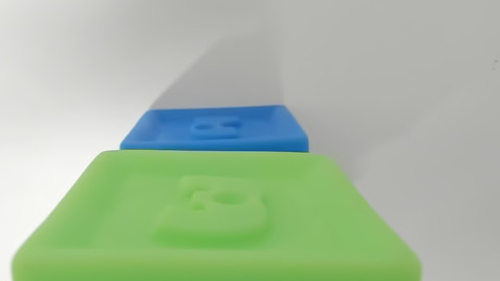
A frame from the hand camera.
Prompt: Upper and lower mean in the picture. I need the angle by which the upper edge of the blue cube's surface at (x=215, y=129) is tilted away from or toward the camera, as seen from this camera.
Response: 75 degrees away from the camera

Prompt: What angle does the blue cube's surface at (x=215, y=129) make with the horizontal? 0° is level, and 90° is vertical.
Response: 87 degrees

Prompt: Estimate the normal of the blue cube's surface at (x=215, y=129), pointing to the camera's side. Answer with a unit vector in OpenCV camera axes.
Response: (-0.01, -0.96, -0.28)

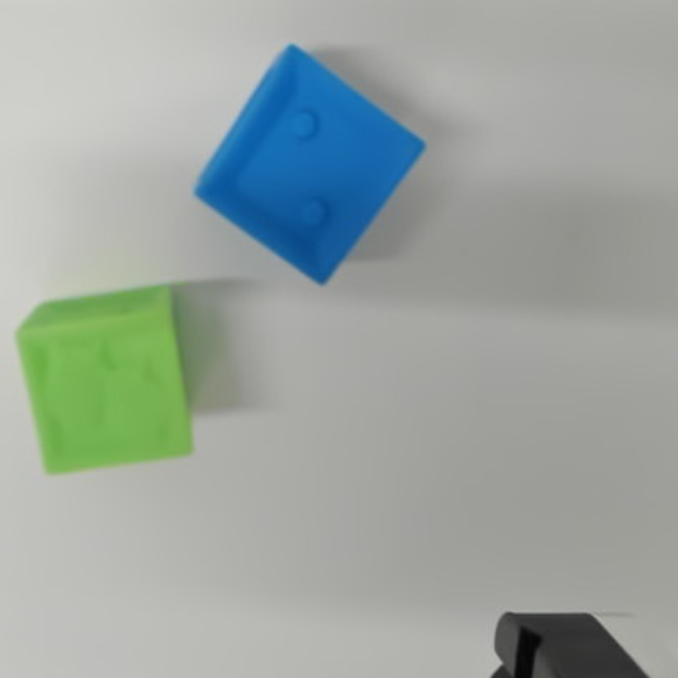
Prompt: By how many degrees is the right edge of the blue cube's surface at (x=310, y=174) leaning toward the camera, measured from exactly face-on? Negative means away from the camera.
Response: -5

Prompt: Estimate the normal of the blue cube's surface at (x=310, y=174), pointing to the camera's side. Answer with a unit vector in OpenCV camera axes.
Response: (0.13, 0.17, -0.98)

